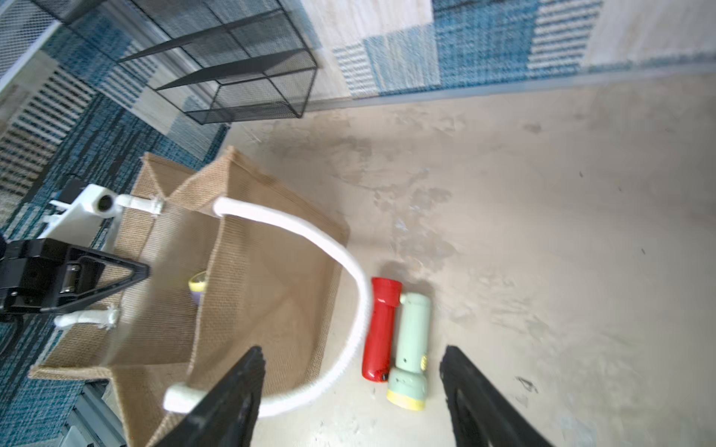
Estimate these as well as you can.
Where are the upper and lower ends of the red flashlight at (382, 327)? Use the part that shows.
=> (391, 279) and (371, 380)
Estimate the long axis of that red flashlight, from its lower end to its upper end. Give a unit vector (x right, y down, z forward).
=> x=0.23, y=-0.94, z=0.25
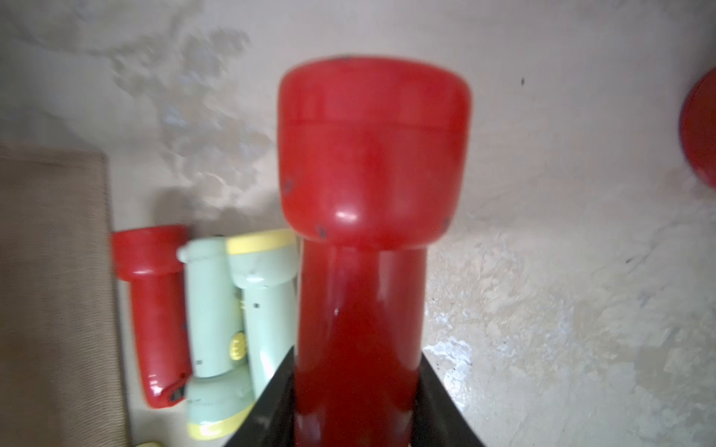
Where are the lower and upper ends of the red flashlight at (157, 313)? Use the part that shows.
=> (168, 407) and (147, 227)
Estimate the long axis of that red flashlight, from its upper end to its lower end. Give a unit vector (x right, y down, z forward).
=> x=0.09, y=0.99, z=0.05
